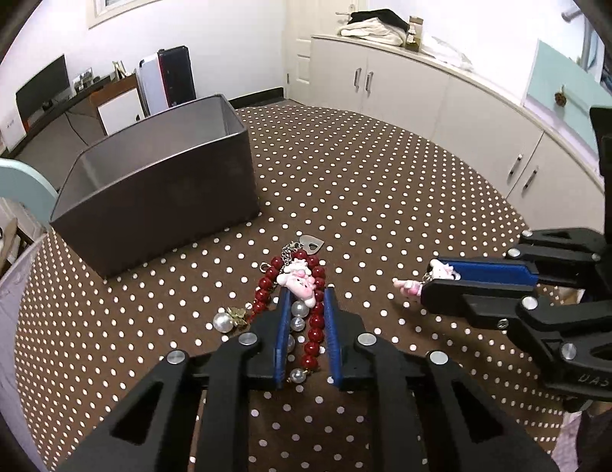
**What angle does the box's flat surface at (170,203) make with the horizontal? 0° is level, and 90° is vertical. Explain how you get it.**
Normal (right, down, forward): [0.47, 0.71, -0.53]
Up: [0.02, -0.61, -0.79]
Result: 90 degrees.

